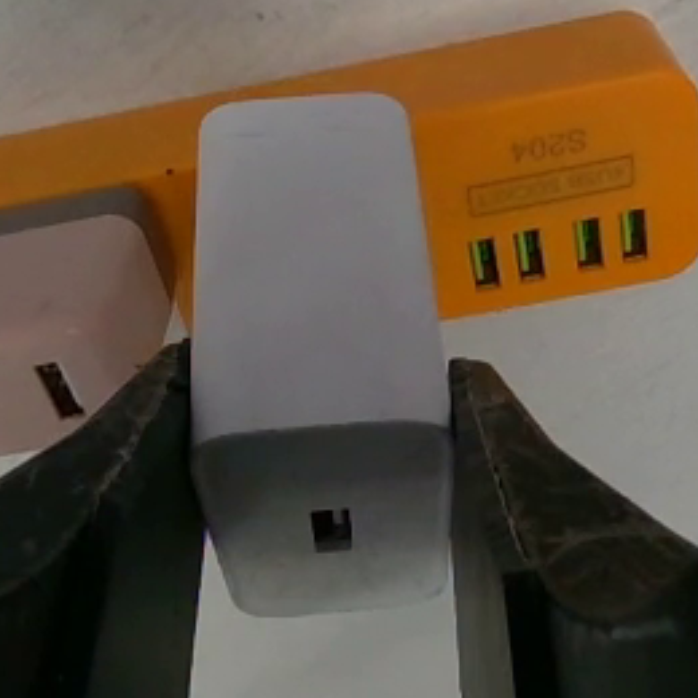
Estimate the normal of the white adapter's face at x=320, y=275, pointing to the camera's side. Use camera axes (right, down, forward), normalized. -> x=-0.04, y=-0.56, z=-0.83
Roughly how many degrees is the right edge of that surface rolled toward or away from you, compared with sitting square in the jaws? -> 1° toward
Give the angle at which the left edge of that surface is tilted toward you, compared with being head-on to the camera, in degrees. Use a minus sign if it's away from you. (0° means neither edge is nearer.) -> -4
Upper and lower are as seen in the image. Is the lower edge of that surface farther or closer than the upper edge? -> closer
